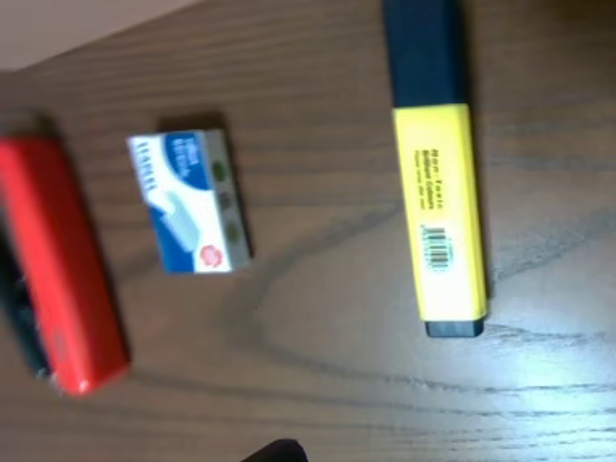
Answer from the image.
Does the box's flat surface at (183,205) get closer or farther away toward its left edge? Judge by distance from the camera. farther away
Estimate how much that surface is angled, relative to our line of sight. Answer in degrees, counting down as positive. 13
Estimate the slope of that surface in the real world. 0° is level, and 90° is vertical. 0°
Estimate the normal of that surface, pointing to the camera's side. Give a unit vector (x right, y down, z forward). (-0.48, 0.21, -0.86)
